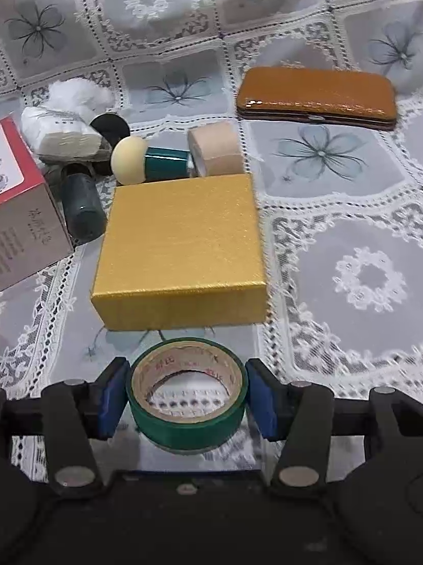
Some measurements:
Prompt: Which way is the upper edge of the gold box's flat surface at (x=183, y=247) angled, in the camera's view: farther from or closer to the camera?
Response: farther

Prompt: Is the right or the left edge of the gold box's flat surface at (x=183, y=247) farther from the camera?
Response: left

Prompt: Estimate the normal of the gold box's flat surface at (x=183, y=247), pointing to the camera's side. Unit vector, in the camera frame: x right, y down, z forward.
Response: (-0.10, -0.58, -0.81)

